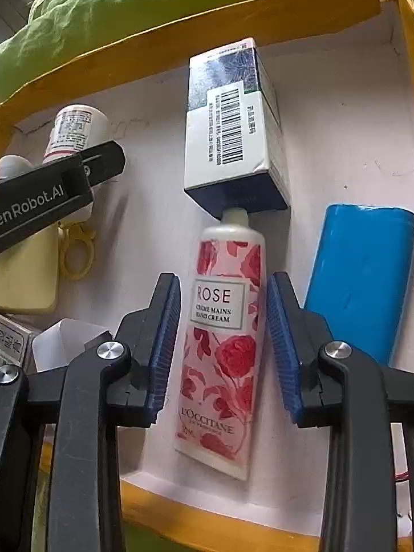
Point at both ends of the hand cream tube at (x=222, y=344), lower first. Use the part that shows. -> (x=208, y=477) and (x=235, y=208)
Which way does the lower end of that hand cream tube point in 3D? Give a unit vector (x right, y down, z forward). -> x=-0.09, y=1.00, z=0.03
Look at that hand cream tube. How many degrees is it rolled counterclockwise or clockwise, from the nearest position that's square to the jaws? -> 6° clockwise
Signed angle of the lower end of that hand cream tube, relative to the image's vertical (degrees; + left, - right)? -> 6
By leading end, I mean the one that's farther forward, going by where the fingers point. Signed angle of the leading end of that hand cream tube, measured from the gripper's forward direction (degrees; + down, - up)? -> -64
